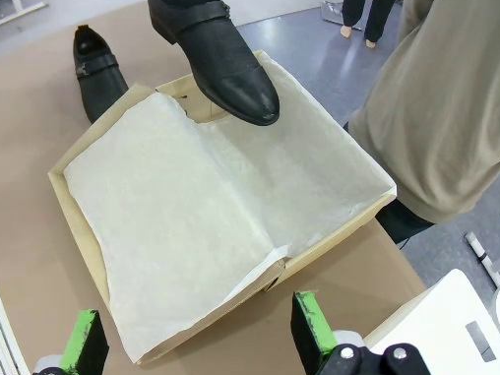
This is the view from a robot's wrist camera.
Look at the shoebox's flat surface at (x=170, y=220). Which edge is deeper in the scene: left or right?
the left edge

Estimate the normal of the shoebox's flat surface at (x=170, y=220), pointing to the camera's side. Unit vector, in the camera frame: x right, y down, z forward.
x=-0.35, y=-0.17, z=-0.92

